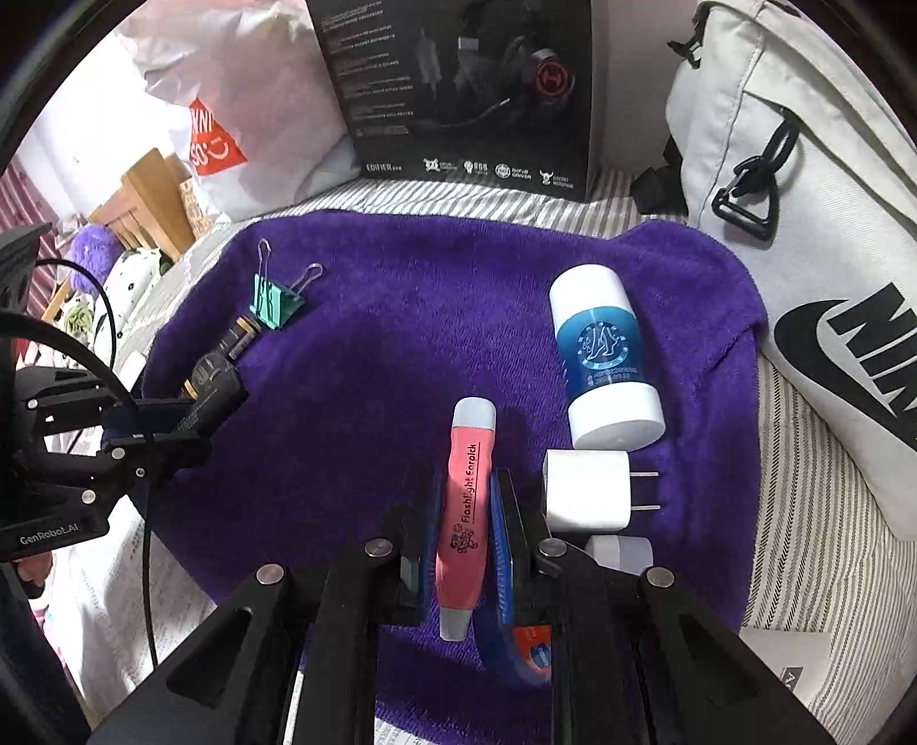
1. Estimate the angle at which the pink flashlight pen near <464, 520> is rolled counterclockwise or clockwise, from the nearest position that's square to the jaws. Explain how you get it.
Ends: upper <476, 397>; lower <452, 641>
Axis, lower to upper (right, down, forward): x=0.11, y=-0.84, z=0.53
Fingers: x=0.02, y=-0.21, z=0.98
Result: CW by 7°
